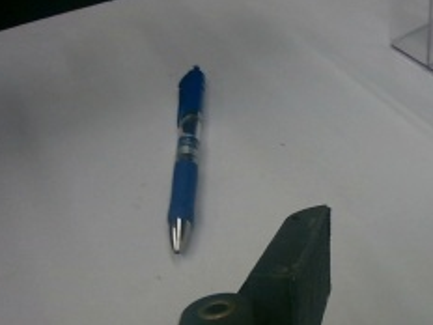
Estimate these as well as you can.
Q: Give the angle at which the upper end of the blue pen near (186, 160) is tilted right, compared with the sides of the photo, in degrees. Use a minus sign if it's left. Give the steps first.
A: Ends: upper (194, 65); lower (178, 253)
Result: 5
